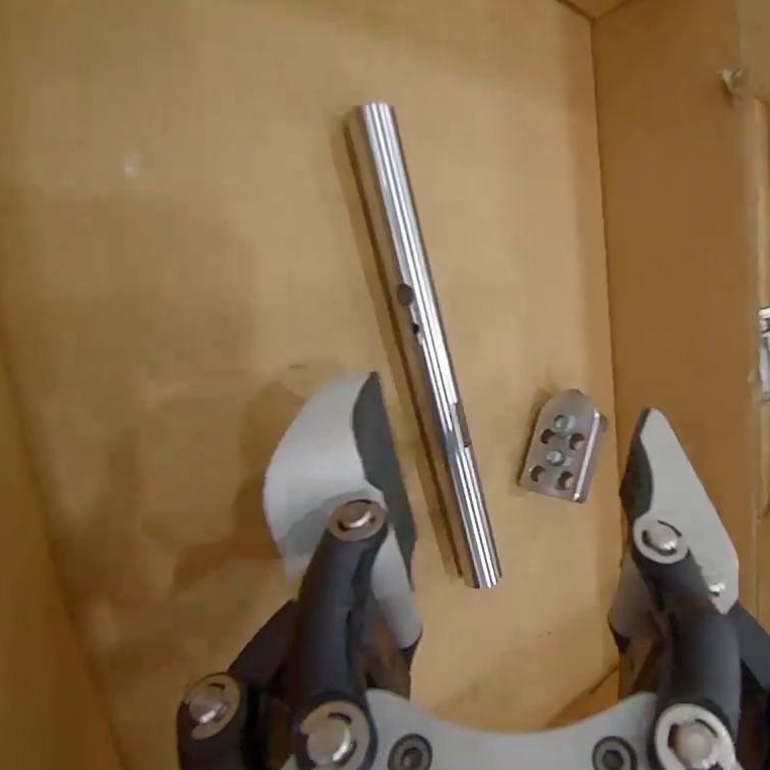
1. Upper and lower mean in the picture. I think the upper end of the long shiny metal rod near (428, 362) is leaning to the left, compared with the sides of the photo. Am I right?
yes
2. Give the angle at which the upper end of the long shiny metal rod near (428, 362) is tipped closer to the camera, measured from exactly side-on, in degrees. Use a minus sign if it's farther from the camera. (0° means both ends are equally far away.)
7
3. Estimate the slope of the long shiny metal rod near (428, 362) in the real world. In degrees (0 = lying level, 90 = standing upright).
2 deg
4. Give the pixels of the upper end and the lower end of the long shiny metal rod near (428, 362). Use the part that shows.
(366, 103) and (485, 588)
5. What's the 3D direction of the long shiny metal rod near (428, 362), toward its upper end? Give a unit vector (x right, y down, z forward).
x=-0.25, y=-0.96, z=-0.12
